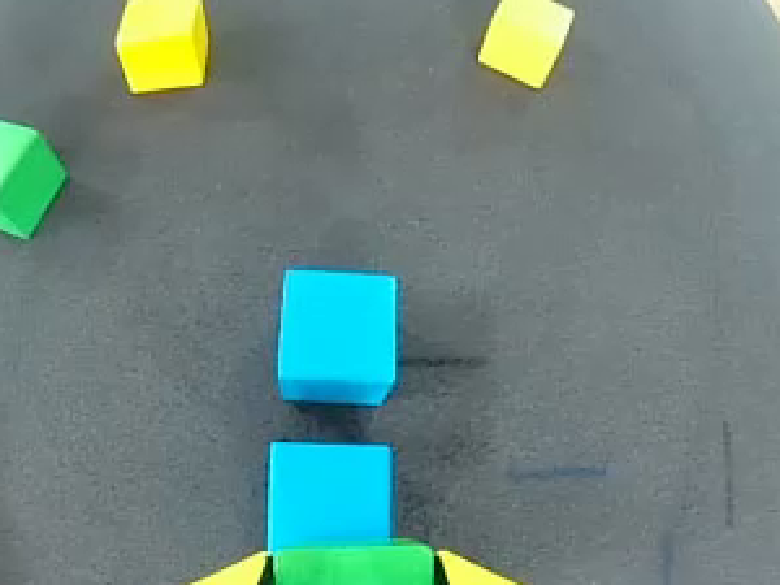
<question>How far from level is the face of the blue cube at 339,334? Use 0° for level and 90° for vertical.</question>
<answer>1 deg</answer>
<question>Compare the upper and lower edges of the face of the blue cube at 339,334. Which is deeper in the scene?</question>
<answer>Upper</answer>
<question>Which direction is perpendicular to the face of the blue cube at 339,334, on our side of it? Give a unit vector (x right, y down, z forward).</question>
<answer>x=0.13, y=-0.37, z=-0.92</answer>
